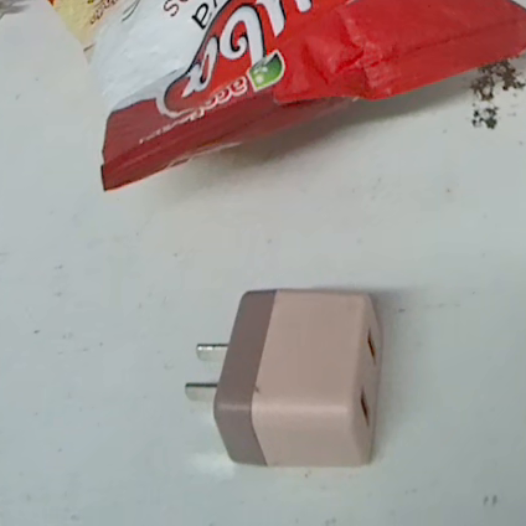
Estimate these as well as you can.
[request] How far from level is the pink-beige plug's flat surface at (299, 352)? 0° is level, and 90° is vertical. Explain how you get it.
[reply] Normal (right, down, forward): x=-0.26, y=-0.63, z=-0.73
Up: x=-0.29, y=-0.64, z=-0.72
Result: 2 deg
